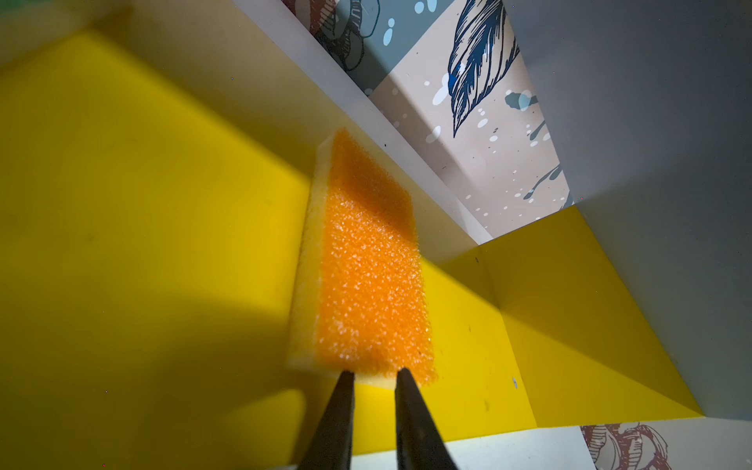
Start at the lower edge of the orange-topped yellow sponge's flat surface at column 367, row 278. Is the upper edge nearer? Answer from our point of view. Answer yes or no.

no

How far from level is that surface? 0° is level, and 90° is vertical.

3°

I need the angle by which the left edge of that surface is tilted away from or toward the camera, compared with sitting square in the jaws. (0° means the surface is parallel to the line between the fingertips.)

46° toward the camera

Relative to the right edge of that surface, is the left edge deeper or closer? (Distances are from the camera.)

closer

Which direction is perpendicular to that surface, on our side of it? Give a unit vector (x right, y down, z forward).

(0.72, -0.38, -0.57)

